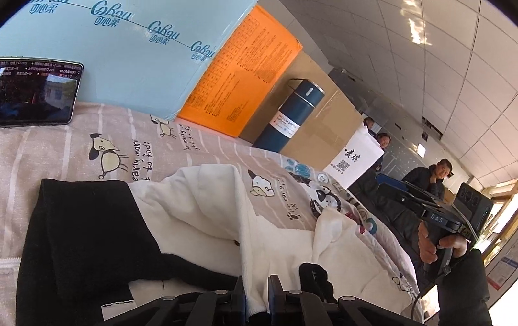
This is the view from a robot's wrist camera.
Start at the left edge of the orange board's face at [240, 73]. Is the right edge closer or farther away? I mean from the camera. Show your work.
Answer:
Normal (right, down, forward): x=0.51, y=0.56, z=-0.66
Result: Farther away.
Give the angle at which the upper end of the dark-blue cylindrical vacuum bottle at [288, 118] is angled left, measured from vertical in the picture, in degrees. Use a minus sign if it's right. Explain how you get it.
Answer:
Ends: upper [316, 84]; lower [261, 153]
Result: -39
